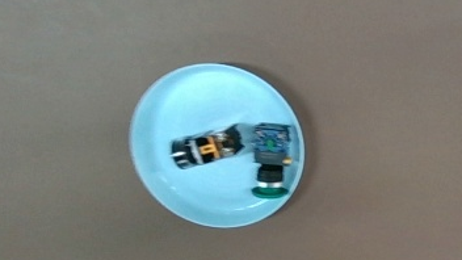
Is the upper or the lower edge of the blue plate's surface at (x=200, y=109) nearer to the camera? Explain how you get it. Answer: Normal (right, down, forward): x=-0.31, y=0.24, z=-0.92
Result: upper
